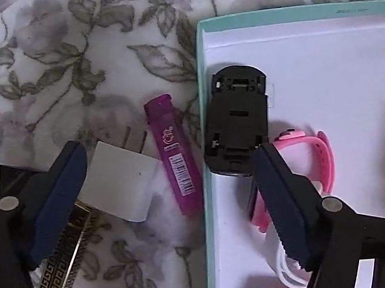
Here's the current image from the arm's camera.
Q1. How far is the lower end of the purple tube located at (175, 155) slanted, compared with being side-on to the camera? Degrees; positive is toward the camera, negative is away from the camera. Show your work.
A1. Ends: lower (197, 213); upper (155, 97)
Axis, upper to lower (right, down, forward): x=0.35, y=0.92, z=-0.20
Result: 11

